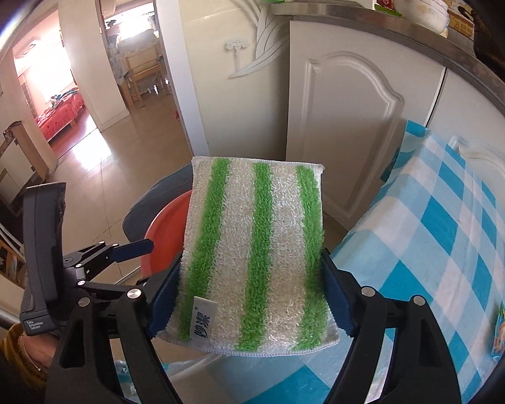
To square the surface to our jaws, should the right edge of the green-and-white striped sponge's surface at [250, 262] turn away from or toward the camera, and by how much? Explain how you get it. Normal (right, down, forward): [0.04, -0.47, -0.88]
Line between the fingertips: [1.00, 0.00, 0.00]
Result: turn it 2° toward the camera
